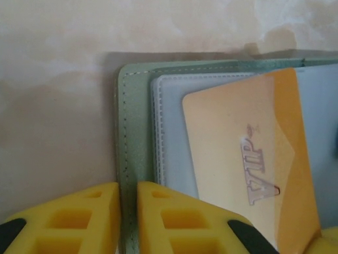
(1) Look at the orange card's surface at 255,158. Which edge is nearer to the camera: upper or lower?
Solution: Upper.
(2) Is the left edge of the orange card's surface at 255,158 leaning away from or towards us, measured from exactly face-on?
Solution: Towards.
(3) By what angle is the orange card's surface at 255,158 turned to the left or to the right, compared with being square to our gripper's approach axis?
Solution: 15° right.
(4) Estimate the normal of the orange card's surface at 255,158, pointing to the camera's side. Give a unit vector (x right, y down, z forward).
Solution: [0.40, 0.16, -0.90]
